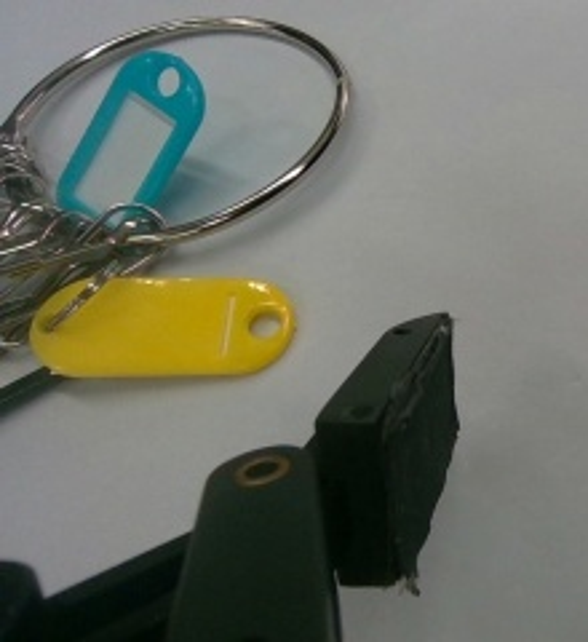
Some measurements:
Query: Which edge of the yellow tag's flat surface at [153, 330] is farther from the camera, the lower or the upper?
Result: The upper edge
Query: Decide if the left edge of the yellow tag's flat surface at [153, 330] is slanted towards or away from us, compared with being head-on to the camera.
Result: Away from us
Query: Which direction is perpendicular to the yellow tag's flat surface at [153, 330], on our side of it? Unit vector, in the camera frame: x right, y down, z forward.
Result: x=-0.24, y=-0.42, z=-0.88
